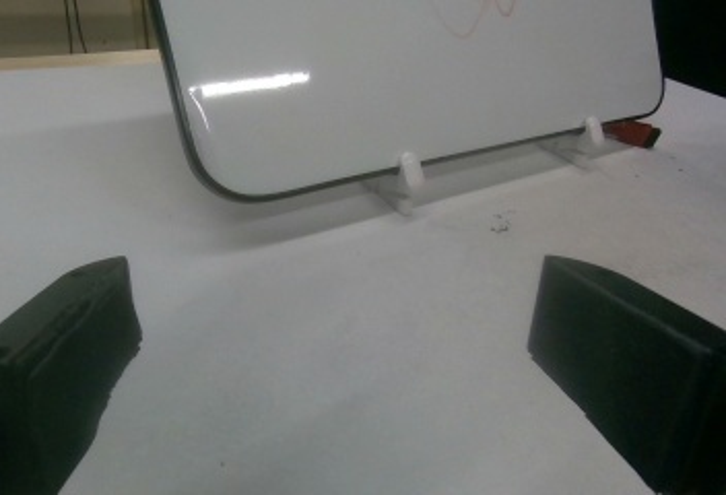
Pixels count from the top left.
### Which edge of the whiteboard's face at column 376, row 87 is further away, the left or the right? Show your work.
Normal (right, down, forward): (0.54, -0.02, -0.84)
Result: the right edge

